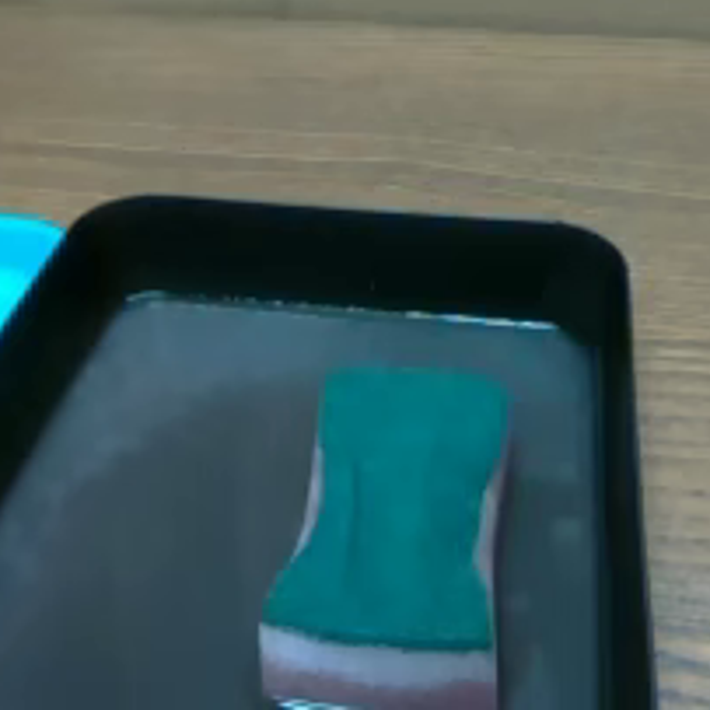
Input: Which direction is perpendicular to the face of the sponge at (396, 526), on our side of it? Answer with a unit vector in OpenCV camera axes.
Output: x=-0.01, y=-0.77, z=-0.64
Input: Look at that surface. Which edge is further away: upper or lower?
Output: The upper edge
